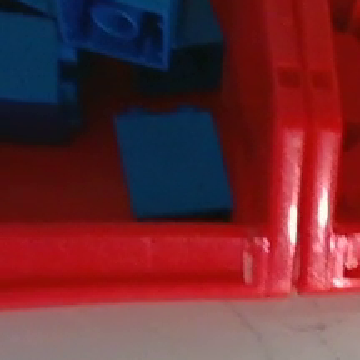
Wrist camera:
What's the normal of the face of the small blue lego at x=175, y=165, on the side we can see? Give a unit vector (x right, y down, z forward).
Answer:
x=-0.02, y=-0.43, z=-0.90
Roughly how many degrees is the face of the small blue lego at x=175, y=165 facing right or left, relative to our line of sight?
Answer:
2° left
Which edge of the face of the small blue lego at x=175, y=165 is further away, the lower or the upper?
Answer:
the upper edge
